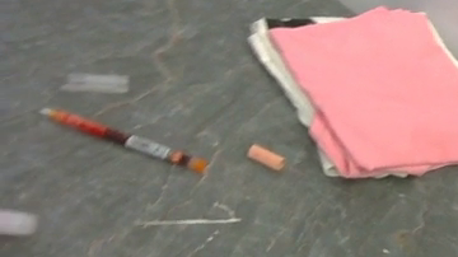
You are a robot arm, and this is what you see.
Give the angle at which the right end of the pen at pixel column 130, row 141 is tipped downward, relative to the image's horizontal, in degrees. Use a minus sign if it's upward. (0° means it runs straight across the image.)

19

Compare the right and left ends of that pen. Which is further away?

The left end.

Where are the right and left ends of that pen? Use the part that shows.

column 205, row 167 and column 40, row 110

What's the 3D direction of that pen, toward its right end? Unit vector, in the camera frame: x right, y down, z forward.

x=0.90, y=0.38, z=-0.21

